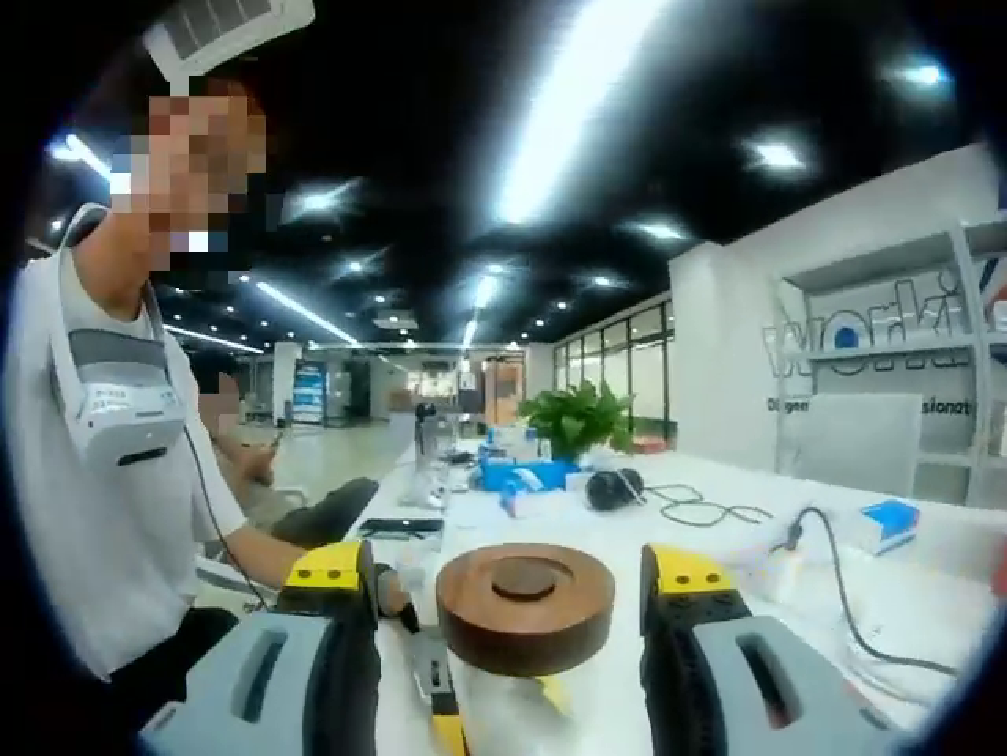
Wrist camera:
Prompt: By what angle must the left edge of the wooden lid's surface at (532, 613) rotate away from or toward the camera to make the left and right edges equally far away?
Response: 0 degrees

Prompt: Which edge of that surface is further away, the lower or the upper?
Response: the upper edge

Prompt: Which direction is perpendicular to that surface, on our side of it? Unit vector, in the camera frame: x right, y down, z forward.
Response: x=-0.01, y=-1.00, z=0.00

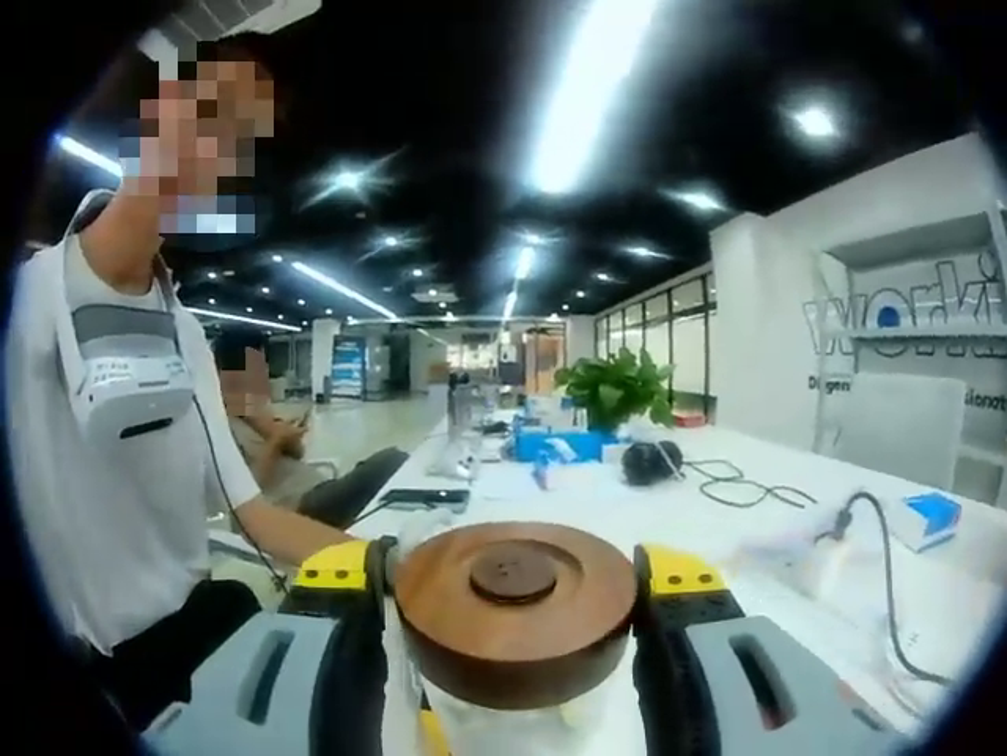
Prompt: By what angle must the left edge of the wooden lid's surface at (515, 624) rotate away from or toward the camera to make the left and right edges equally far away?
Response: 0 degrees

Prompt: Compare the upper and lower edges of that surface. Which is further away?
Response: the upper edge

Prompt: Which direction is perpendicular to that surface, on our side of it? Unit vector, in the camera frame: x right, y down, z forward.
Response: x=-0.01, y=-0.98, z=-0.18

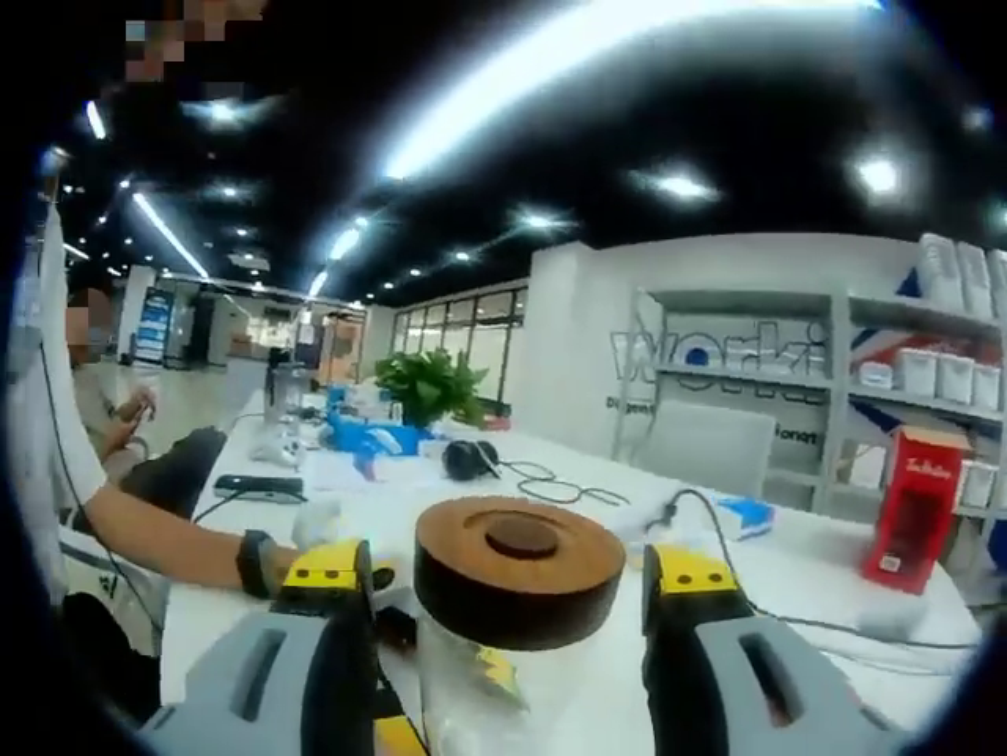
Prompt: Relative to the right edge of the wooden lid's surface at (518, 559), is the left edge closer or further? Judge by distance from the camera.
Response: closer

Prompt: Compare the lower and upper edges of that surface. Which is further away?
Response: the upper edge

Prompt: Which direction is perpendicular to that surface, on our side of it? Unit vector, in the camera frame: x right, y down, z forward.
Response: x=0.15, y=-0.99, z=-0.06

